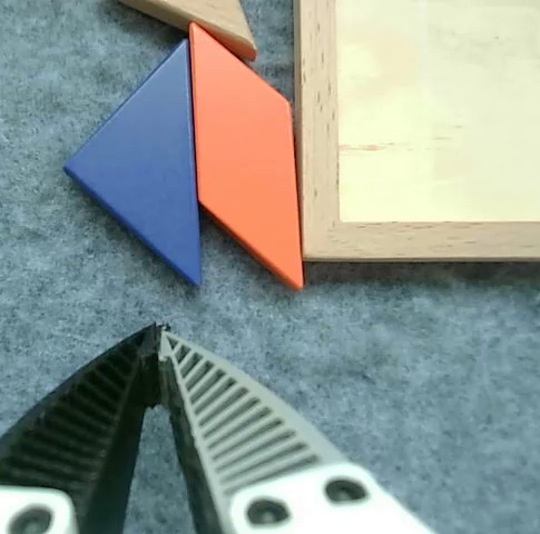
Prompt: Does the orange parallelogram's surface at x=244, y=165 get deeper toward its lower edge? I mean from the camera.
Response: No

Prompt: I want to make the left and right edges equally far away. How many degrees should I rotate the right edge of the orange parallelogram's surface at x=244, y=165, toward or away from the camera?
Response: Turn it 8 deg toward the camera

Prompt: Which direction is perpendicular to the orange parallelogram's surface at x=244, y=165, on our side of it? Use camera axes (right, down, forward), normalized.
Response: x=0.19, y=-0.09, z=-0.98

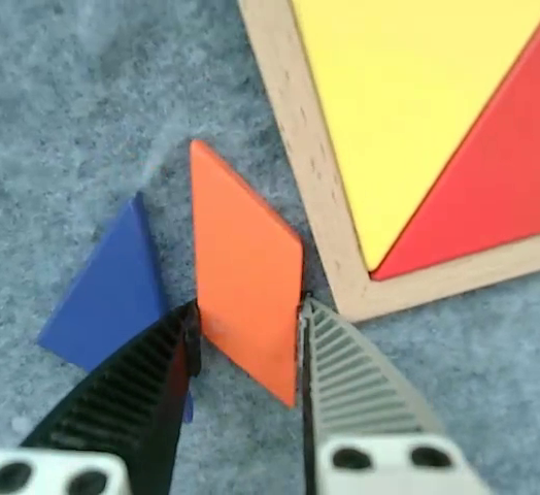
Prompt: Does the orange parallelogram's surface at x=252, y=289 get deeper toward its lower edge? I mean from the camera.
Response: Yes

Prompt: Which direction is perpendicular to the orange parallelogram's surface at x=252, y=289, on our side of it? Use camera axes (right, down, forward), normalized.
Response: x=-0.13, y=0.43, z=-0.89

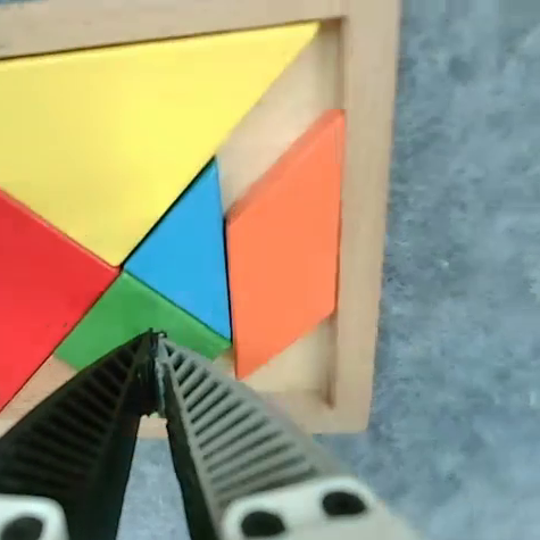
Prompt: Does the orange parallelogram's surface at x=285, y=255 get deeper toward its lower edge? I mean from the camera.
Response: Yes

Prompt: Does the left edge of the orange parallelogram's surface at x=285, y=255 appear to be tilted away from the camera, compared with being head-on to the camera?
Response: No

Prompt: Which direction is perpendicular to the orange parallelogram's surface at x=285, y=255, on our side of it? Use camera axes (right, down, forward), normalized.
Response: x=0.12, y=0.51, z=-0.85

